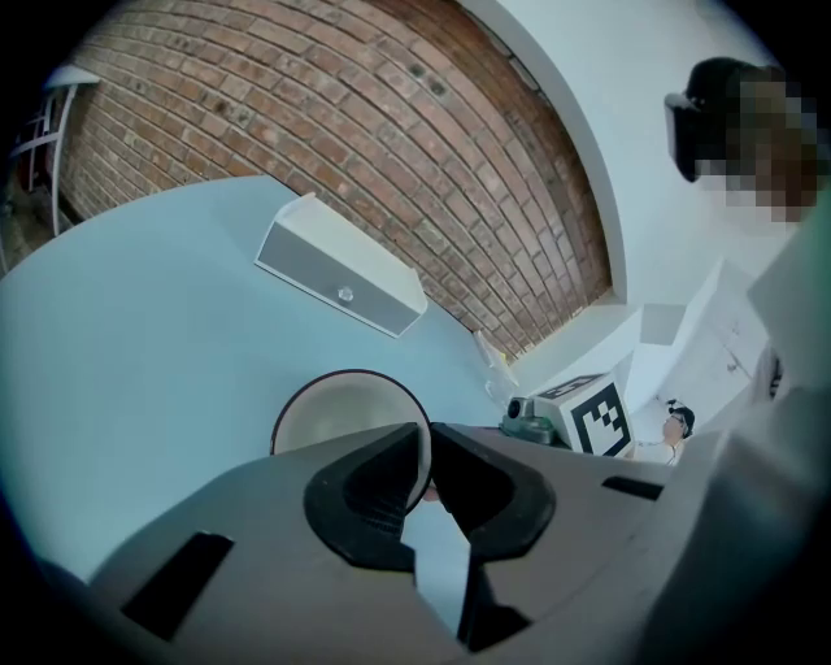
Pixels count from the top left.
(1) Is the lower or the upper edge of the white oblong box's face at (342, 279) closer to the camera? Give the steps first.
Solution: Normal (right, down, forward): x=0.18, y=0.69, z=-0.70
Result: The upper edge.
